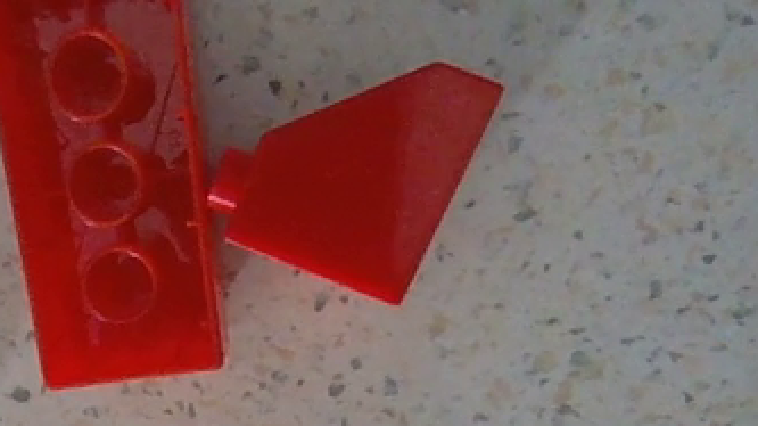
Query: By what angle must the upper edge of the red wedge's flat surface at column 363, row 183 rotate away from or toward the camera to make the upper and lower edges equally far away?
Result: turn it away from the camera by 1 deg
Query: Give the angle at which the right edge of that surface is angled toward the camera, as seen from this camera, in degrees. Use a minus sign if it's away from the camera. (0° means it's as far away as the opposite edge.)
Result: -4
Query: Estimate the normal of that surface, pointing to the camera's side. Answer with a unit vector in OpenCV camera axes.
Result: (0.08, 0.05, -1.00)
